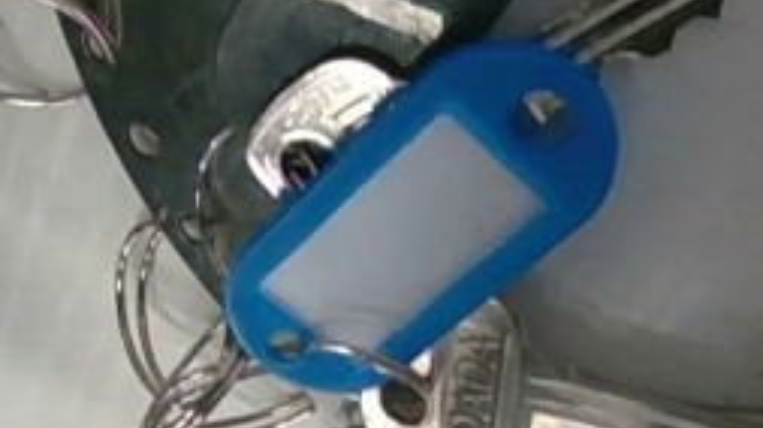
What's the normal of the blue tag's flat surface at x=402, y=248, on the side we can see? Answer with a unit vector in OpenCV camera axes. x=-0.20, y=0.49, z=-0.85
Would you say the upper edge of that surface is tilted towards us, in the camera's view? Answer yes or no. Yes.
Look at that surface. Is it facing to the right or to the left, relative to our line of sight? Left.
